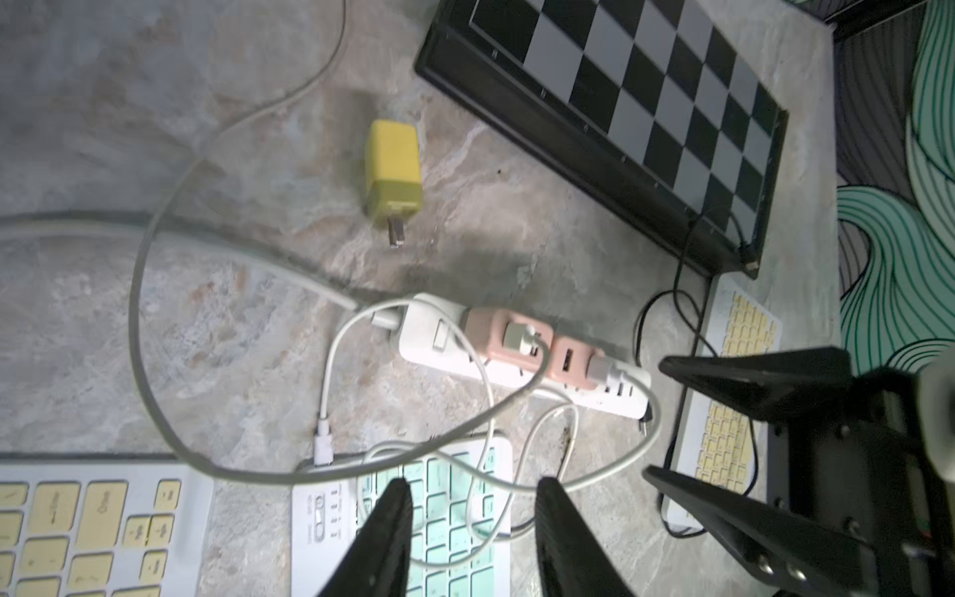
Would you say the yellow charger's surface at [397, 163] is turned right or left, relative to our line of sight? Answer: right
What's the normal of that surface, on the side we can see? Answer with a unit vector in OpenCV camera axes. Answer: (0.41, -0.06, -0.91)
